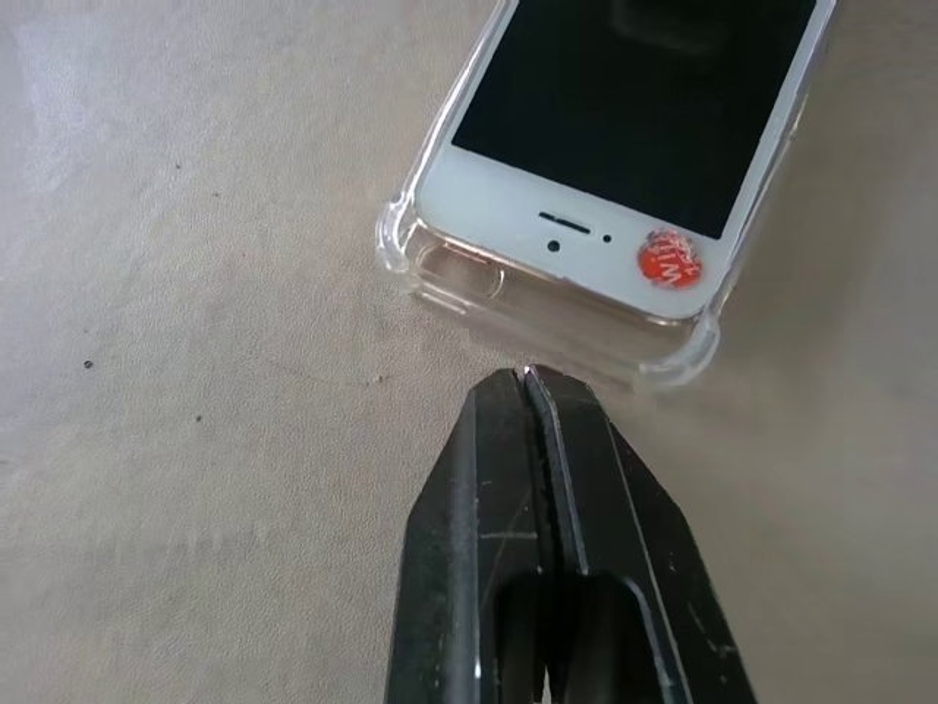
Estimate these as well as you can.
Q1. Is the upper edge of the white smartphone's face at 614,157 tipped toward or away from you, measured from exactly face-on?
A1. Away.

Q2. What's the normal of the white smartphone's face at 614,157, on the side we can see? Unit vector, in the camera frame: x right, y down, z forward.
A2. (-0.15, -0.23, -0.96)

